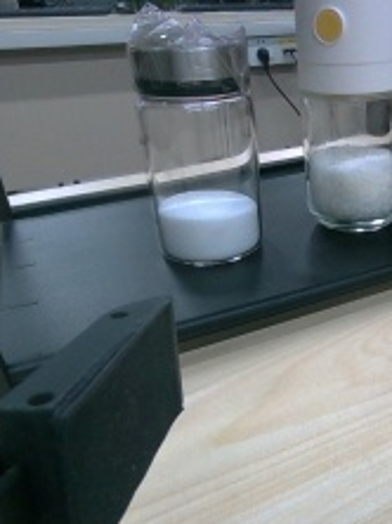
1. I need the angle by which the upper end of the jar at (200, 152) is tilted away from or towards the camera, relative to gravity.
1 degree towards.
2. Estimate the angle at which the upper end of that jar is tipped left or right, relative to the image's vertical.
5 degrees left.
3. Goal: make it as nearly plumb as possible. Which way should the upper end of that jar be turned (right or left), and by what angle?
Turn it 3 degrees left.
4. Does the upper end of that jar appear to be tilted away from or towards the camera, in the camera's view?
Towards.
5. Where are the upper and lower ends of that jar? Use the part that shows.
(188, 27) and (210, 264)
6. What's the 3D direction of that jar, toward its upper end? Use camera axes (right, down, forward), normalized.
[-0.09, -0.89, -0.44]
